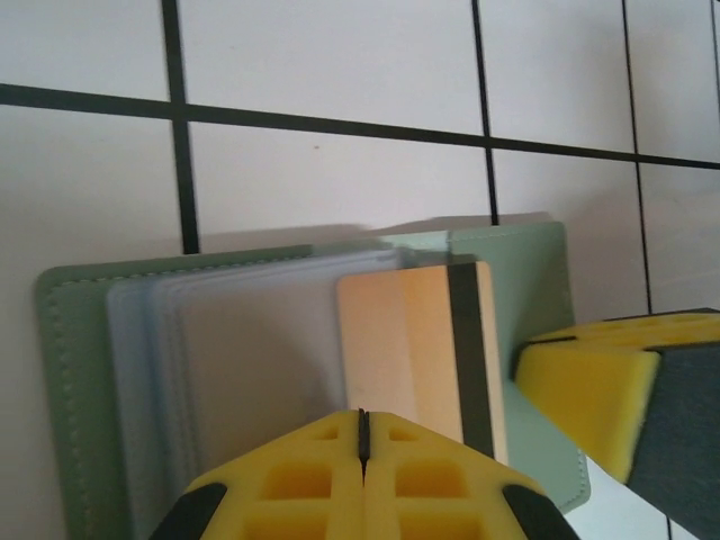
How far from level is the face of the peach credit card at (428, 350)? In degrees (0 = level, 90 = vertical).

2°.

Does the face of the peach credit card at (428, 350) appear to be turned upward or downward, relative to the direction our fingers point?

Upward.

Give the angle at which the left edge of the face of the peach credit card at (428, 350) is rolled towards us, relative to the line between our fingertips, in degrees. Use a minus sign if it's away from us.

30

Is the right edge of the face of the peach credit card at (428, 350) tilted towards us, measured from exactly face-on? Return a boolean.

False

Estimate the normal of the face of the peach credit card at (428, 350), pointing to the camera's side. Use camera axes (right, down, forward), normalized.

x=0.50, y=-0.04, z=-0.86

